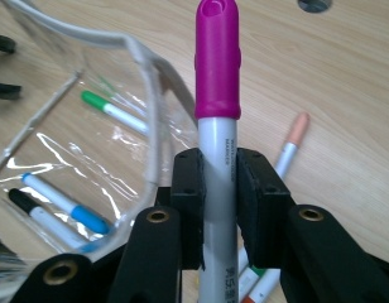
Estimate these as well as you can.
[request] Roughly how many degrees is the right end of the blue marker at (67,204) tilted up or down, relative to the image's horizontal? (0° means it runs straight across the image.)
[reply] down by 34°
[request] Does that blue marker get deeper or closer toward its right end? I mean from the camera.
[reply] closer
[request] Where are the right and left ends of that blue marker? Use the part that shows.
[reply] (107,231) and (23,175)
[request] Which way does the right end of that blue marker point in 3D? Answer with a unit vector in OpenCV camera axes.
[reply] (0.86, 0.45, -0.24)
